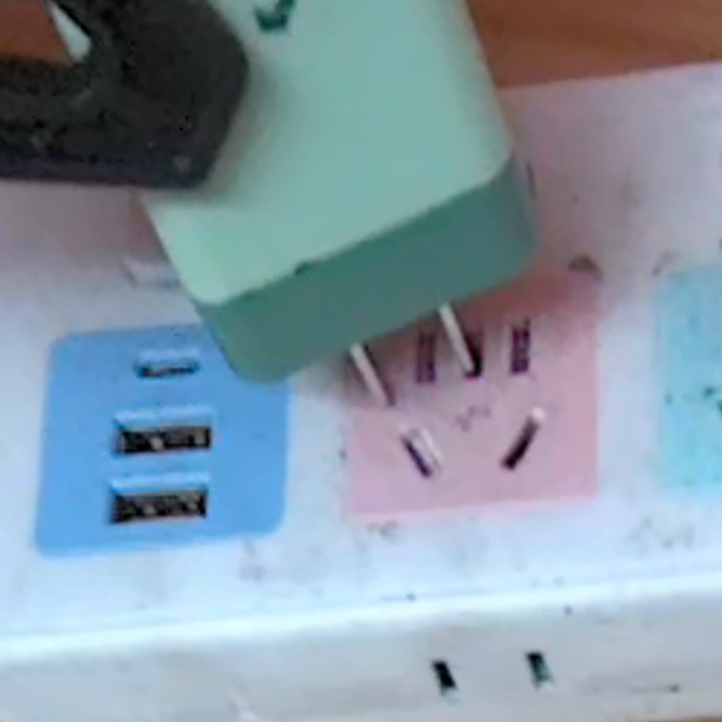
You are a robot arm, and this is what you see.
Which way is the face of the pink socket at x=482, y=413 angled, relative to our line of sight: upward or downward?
up
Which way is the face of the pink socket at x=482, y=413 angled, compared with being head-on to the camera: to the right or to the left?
left
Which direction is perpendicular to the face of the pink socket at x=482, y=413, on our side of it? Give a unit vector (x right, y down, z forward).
(-0.27, -0.66, -0.70)
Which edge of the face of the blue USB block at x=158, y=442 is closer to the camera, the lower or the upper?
lower
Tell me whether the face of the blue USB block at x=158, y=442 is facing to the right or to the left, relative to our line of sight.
left
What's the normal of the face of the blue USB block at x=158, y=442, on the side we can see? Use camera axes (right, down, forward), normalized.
(-0.26, -0.66, -0.70)
